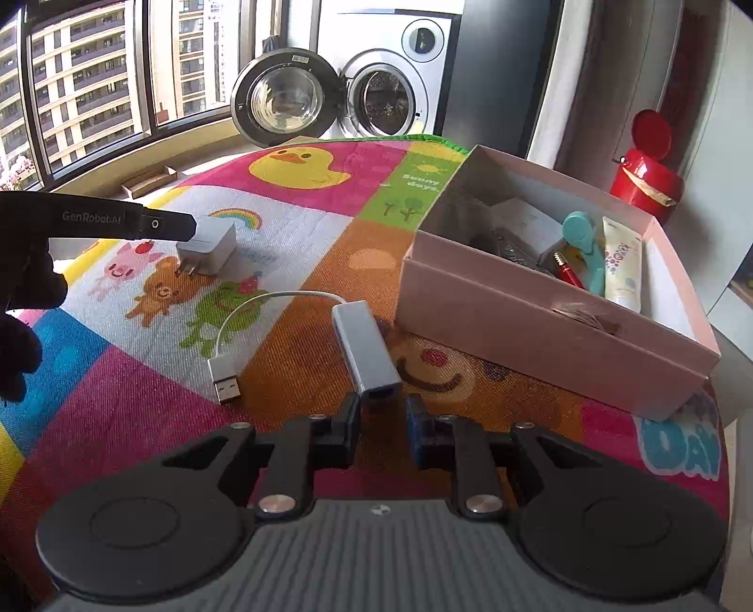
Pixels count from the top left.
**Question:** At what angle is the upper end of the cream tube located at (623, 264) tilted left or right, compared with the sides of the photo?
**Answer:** Left by 1°

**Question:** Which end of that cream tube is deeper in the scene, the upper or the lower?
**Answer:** Upper

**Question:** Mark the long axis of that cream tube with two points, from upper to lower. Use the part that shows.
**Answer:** (620, 215) and (623, 313)

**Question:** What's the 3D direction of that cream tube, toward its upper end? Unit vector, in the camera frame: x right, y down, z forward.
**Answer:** [0.48, -0.69, 0.54]

